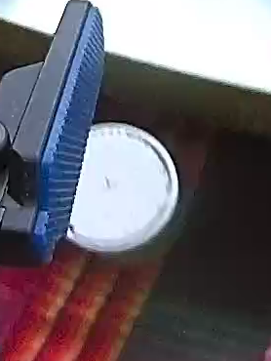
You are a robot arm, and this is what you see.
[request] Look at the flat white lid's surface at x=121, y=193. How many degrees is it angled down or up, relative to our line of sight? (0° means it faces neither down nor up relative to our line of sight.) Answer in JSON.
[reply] {"direction": "up", "degrees": 15}
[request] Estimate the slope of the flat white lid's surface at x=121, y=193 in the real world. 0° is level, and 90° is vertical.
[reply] 2 degrees.
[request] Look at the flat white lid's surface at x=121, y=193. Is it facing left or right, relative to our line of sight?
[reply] Left.
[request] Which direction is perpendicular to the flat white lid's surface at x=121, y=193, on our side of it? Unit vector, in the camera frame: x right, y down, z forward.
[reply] (-0.17, -0.28, -0.95)
